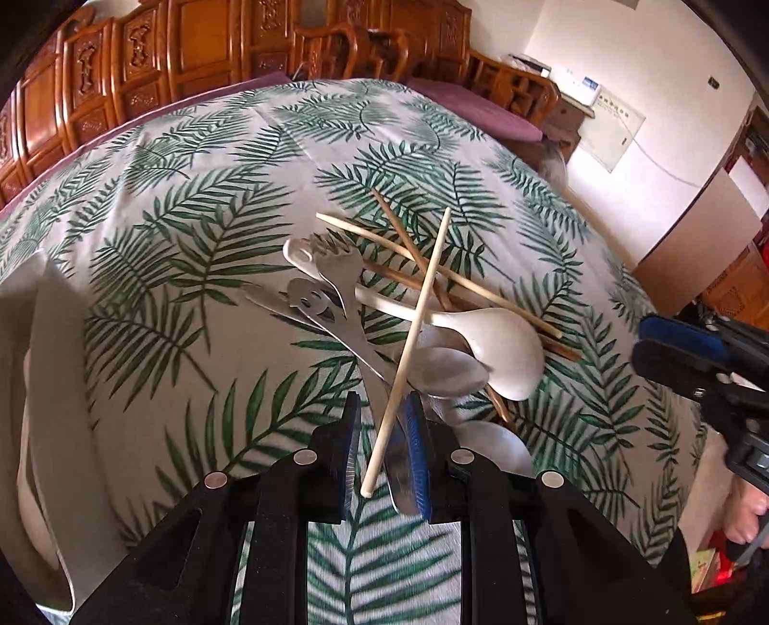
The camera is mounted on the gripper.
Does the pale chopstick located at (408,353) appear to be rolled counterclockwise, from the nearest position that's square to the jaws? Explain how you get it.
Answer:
Ends: upper (447,207); lower (363,497)
Axis, lower to upper (right, down, forward): [0.29, -0.80, 0.52]
Fingers: [-0.01, -0.22, 0.98]
Result: No.
